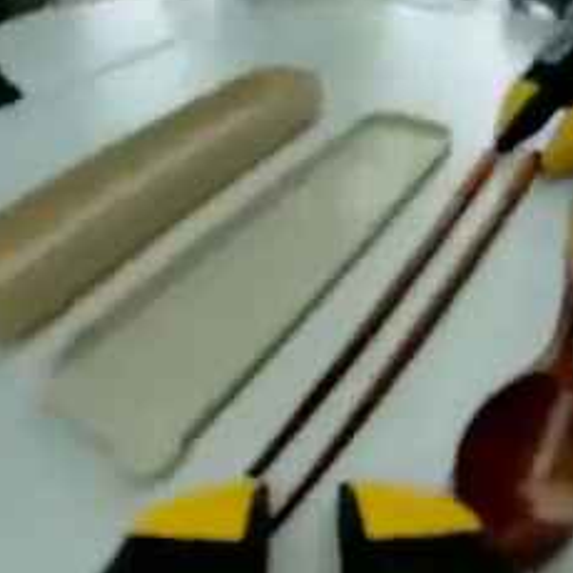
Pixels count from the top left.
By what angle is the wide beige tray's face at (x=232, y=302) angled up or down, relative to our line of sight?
48° up

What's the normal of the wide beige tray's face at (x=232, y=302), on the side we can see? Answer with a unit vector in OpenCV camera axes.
[-0.05, -0.76, -0.65]

